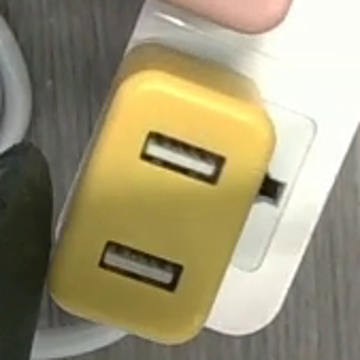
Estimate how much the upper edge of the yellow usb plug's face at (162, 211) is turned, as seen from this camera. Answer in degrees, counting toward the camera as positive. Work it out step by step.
Normal (right, down, forward): (-0.04, 0.25, -0.97)
Result: 17
